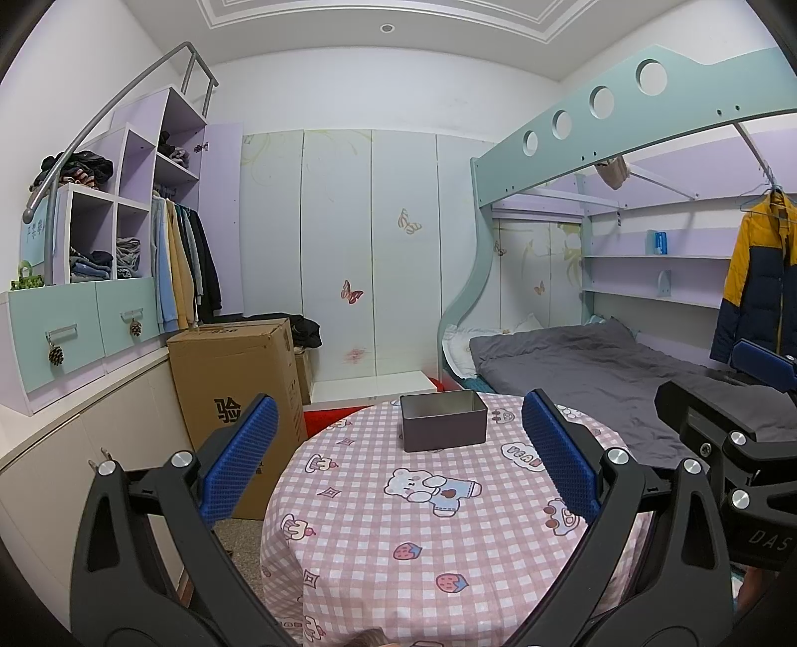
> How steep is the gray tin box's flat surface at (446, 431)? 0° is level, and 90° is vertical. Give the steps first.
Normal (right, down, forward): x=0.07, y=0.17, z=-0.98
Up: x=-0.05, y=-0.98, z=-0.18
Result: 89°.
